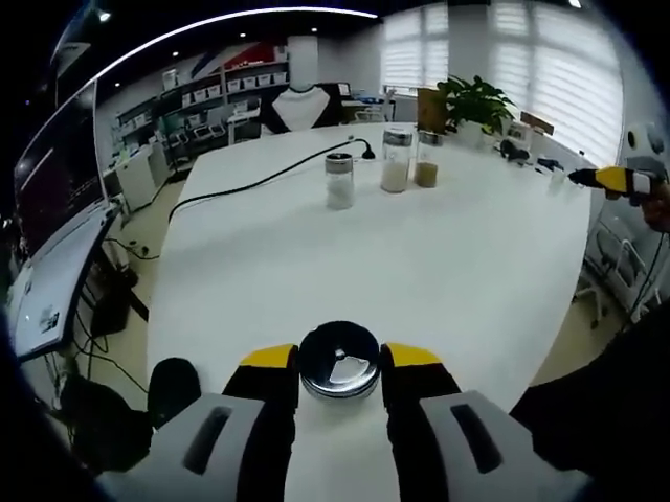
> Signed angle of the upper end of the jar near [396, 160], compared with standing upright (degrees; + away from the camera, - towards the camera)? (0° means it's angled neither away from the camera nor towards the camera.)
0
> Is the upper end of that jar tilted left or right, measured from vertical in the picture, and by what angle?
Right by 4°.
